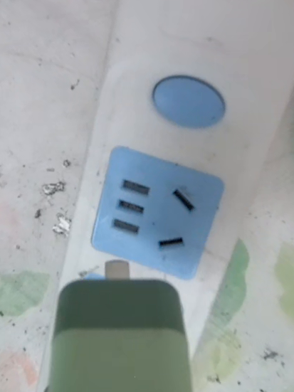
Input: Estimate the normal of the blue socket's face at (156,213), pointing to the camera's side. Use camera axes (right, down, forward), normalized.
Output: [-0.13, 0.40, -0.91]
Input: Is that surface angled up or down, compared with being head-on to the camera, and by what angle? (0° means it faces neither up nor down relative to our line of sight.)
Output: 25 degrees down
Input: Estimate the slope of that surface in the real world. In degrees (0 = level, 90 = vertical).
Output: 1 degree
